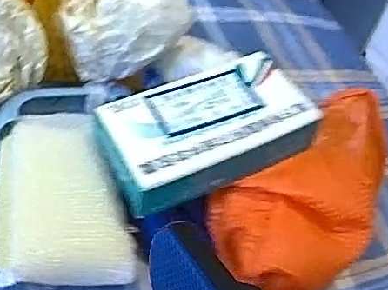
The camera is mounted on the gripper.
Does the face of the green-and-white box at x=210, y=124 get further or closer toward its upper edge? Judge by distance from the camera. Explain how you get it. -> Normal (right, down, forward): [0.09, -0.68, -0.73]
Result: Further.
